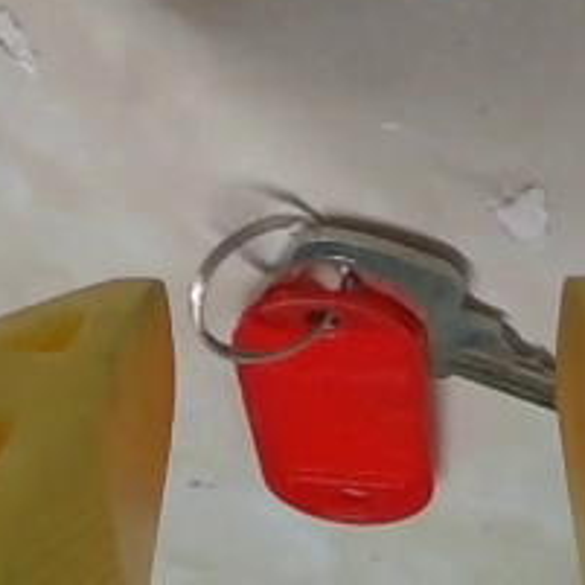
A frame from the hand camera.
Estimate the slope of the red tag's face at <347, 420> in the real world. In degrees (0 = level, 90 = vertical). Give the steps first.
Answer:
Normal (right, down, forward): (-0.14, 0.78, -0.60)
Up: (-0.13, 0.79, -0.60)
Result: 1 degree
